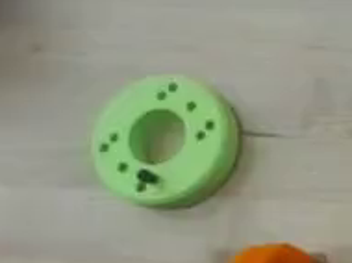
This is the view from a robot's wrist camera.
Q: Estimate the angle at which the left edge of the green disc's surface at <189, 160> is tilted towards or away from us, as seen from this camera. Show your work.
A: Normal (right, down, forward): [-0.50, -0.35, -0.80]
Result: away by 31°
